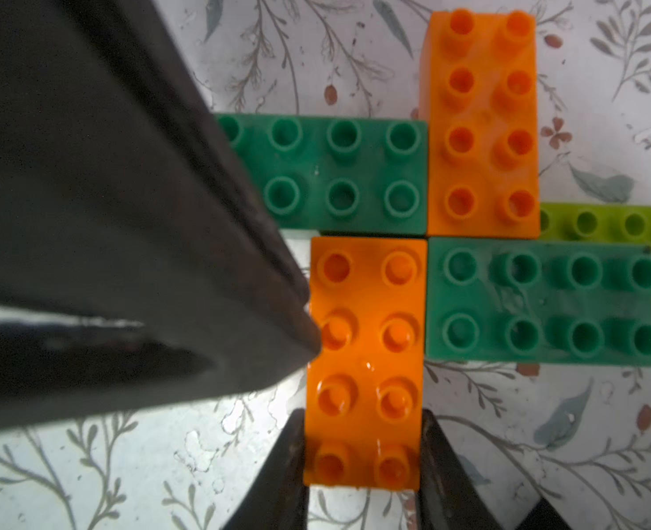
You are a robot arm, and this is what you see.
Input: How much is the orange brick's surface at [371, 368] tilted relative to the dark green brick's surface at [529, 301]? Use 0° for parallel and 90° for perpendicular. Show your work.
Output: Normal (right, down, forward): [-0.12, -0.04, -0.99]
Other normal: [-0.13, 0.00, -0.99]
Result: 2 degrees
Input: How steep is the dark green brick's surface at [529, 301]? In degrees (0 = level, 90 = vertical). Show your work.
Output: Normal (right, down, forward): [-0.13, 0.00, -0.99]
Up: [-0.12, -0.06, -0.99]
Result: 3 degrees
